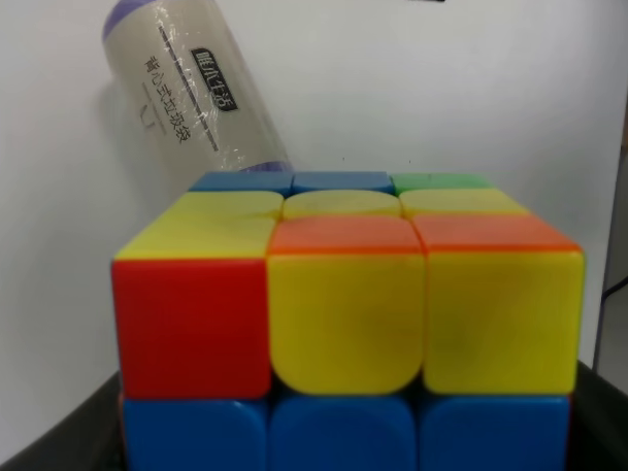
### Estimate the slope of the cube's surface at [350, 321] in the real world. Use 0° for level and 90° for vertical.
23°

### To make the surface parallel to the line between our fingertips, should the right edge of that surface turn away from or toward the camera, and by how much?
turn it 1° away from the camera

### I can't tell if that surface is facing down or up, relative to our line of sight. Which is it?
down

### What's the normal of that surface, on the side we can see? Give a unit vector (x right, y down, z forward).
x=-0.03, y=0.26, z=-0.97

